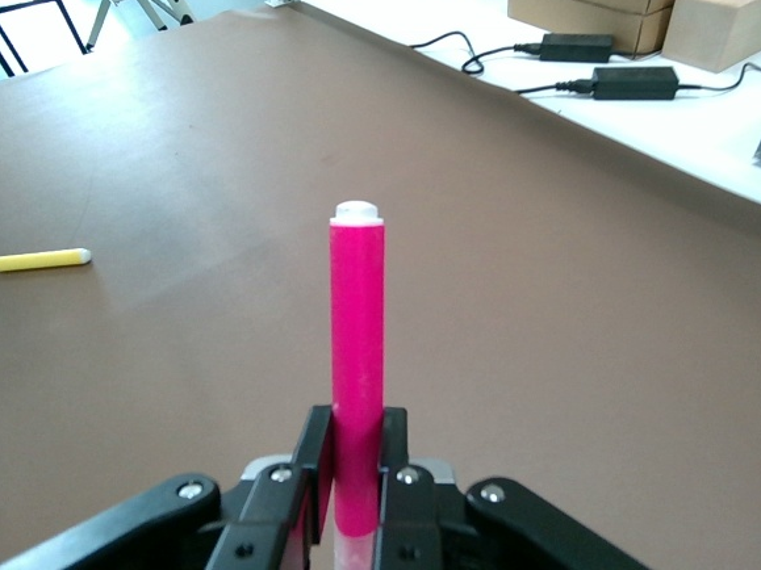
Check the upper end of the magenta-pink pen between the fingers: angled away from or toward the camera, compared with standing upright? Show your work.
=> Ends: upper 360,201; lower 356,538
Axis, lower to upper (right, down, forward): x=0.02, y=-0.98, z=-0.19
Up: x=-0.10, y=-0.69, z=-0.72
Result: away
